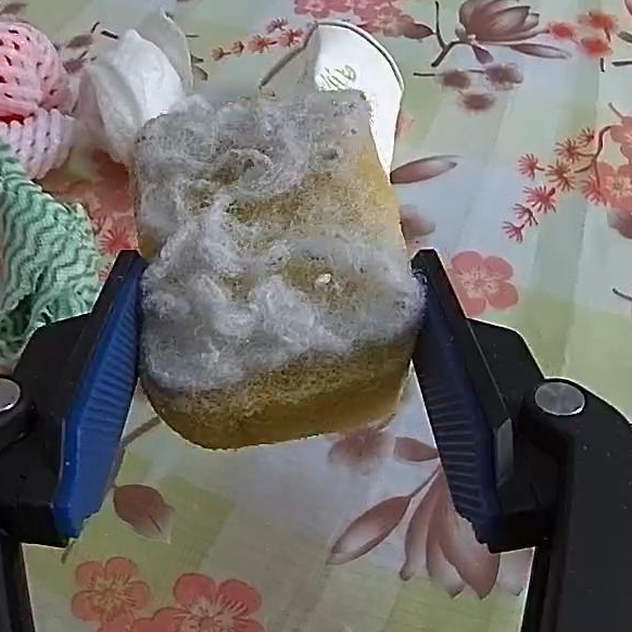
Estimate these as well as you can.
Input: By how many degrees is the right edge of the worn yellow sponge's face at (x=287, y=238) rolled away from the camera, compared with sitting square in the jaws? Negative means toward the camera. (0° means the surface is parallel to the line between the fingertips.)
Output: -3
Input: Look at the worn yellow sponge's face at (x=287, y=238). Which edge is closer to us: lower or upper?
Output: Lower
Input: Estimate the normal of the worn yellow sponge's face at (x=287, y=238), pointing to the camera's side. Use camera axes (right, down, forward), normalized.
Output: (0.01, -0.39, -0.92)
